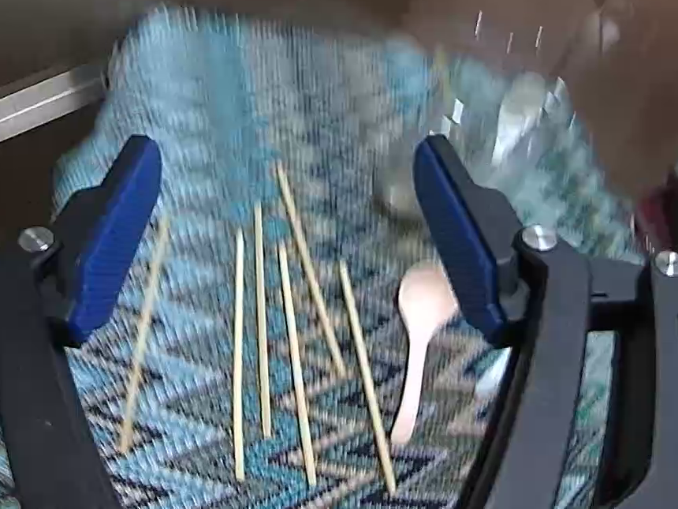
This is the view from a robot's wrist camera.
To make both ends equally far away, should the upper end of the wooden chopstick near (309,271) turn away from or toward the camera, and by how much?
Turn it 24 deg toward the camera
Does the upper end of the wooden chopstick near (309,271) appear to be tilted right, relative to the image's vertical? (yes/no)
No
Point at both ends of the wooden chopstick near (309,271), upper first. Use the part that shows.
(278,164) and (342,376)
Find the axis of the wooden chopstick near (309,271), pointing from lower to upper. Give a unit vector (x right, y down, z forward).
(-0.30, -0.87, 0.40)
